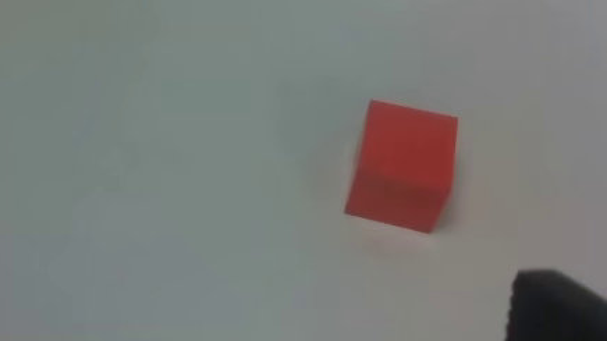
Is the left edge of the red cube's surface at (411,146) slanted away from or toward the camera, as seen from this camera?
Toward.
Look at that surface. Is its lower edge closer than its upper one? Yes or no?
Yes.
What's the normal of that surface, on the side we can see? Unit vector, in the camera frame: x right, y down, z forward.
x=0.14, y=-0.53, z=-0.83
